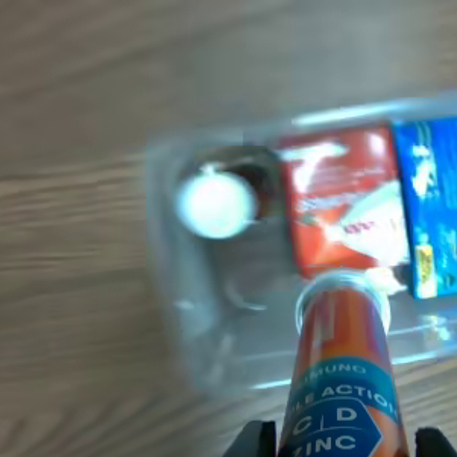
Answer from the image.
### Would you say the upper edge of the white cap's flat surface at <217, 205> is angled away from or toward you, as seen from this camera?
Toward me

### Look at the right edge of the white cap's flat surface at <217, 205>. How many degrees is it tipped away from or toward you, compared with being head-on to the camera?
Toward me by 9°

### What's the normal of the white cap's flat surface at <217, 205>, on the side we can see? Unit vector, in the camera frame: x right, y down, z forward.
[-0.14, 0.21, -0.97]

